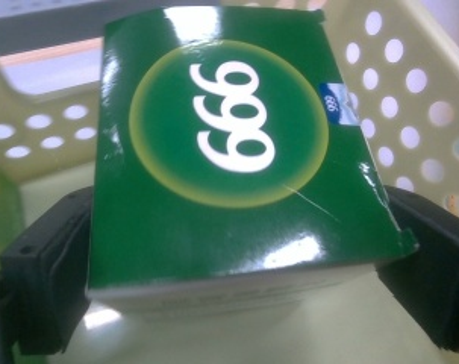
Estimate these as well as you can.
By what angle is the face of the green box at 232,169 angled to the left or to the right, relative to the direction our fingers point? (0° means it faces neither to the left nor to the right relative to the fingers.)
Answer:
4 degrees to the right.
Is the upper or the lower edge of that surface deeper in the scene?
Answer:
The upper edge.
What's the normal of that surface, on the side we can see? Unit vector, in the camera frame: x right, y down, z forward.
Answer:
(0.11, -0.39, -0.91)
